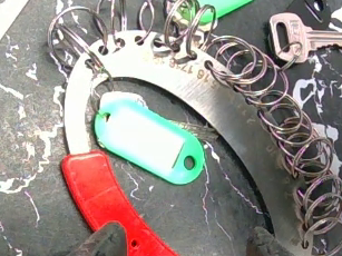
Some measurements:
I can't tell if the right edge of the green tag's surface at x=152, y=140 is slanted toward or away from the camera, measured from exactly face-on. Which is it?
Away from the camera.
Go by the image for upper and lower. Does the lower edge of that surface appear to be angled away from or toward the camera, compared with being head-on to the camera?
Toward the camera.
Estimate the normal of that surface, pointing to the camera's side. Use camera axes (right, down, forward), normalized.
(0.40, -0.19, -0.90)
